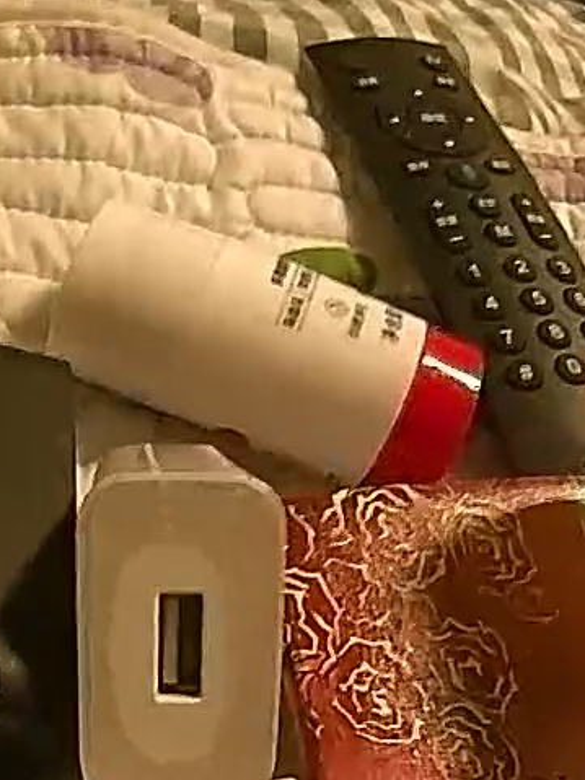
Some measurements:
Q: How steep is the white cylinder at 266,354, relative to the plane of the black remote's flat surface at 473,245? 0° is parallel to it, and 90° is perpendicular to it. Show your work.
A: Ends: right 461,447; left 65,273
Axis, left to right (right, down, forward): [0.91, 0.41, 0.02]
Other normal: [0.07, -0.57, -0.82]
Result: 11 degrees.
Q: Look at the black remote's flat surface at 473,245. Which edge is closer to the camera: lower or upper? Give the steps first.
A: Normal (right, down, forward): [0.07, -0.57, -0.82]
Result: Lower.
